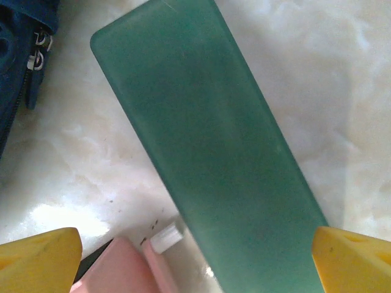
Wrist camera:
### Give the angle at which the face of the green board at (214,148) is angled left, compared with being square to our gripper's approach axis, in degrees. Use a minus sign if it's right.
5

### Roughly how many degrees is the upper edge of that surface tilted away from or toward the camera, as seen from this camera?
toward the camera by 7 degrees

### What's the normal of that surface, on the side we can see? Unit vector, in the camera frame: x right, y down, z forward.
x=-0.07, y=0.11, z=-0.99

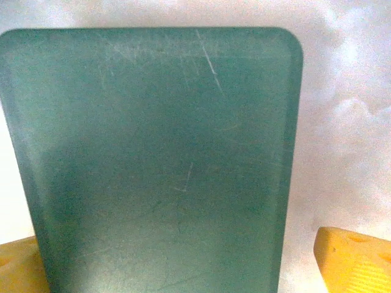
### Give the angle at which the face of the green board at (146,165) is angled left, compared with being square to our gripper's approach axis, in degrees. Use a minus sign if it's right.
-5

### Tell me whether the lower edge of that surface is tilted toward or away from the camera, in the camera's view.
away from the camera

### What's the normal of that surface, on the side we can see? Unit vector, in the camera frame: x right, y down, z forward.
x=0.09, y=0.28, z=-0.96

